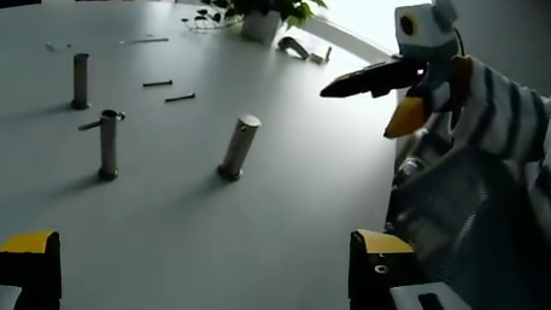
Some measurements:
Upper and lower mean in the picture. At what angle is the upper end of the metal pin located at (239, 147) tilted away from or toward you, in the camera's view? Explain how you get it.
Ends: upper (250, 115); lower (227, 180)
Axis, lower to upper (right, down, forward): x=0.35, y=-0.75, z=-0.55
Result: 36 deg toward.
